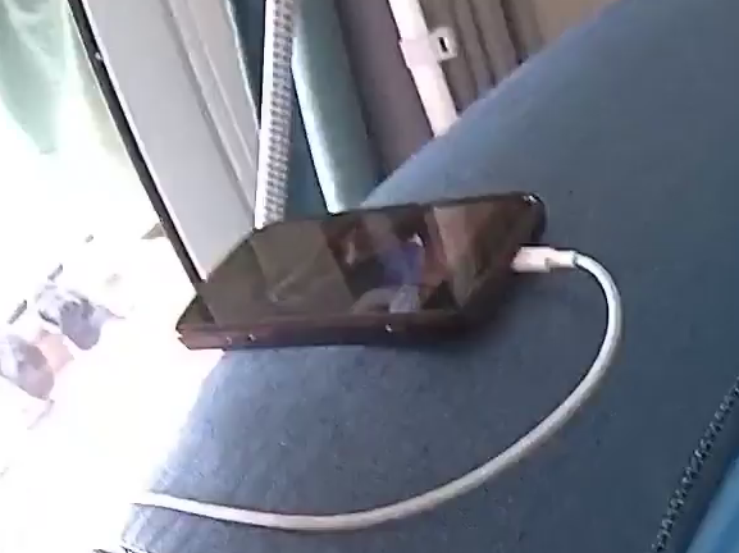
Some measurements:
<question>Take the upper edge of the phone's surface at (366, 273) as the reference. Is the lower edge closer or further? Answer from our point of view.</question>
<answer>Closer.</answer>
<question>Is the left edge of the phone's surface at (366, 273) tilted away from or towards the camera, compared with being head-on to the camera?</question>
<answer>Away.</answer>
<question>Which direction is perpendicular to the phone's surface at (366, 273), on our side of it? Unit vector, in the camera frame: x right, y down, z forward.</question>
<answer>(-0.38, -0.80, -0.47)</answer>
